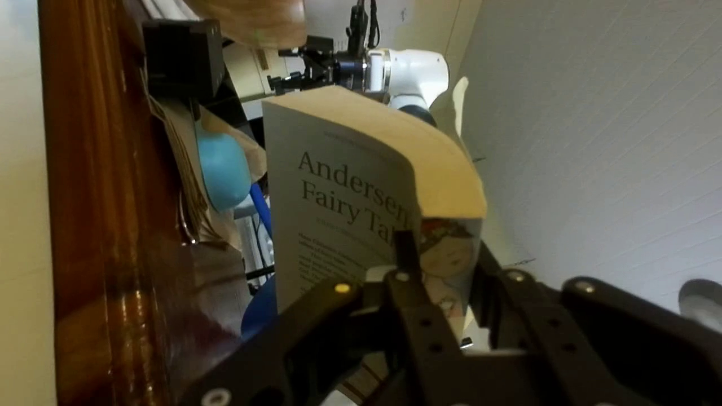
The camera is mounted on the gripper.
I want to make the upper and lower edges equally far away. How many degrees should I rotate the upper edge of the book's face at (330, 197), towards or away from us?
turn it 27° away from us
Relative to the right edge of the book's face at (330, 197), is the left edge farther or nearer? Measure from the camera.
farther
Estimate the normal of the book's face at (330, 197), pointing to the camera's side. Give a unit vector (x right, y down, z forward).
x=-0.43, y=0.40, z=-0.81
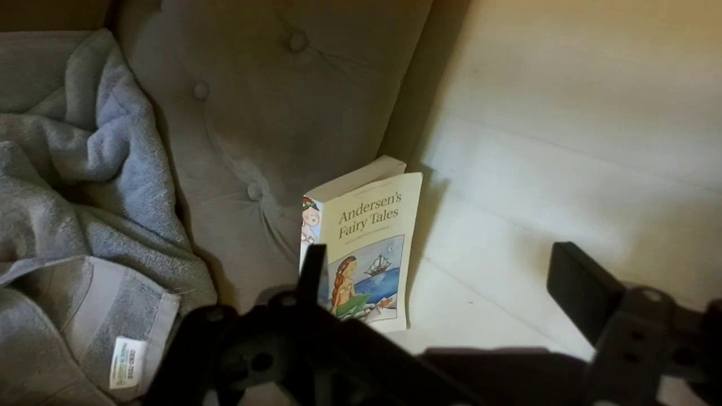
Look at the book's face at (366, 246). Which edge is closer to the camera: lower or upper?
upper
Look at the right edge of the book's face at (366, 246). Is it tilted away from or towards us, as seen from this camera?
away
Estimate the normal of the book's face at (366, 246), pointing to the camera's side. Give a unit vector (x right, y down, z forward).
x=0.63, y=0.41, z=-0.66
